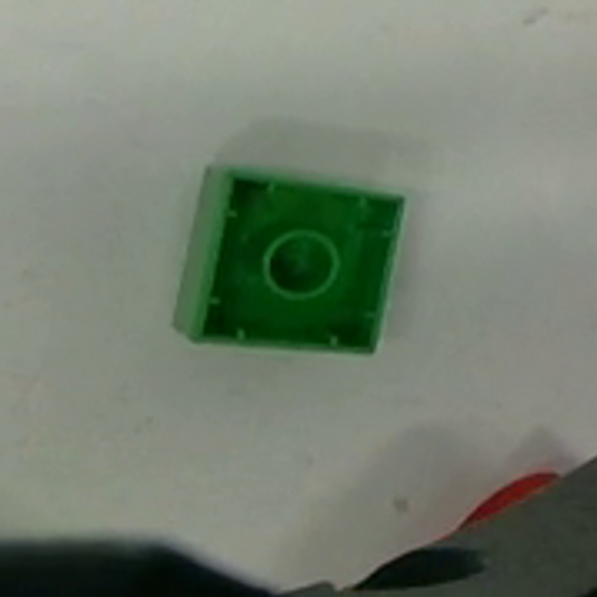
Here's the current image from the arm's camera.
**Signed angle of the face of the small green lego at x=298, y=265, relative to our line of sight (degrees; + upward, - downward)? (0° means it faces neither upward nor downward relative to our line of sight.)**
-5

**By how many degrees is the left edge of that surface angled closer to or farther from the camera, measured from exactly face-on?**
12 degrees closer.

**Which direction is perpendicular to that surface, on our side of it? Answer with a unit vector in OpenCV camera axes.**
(0.20, 0.10, -0.97)

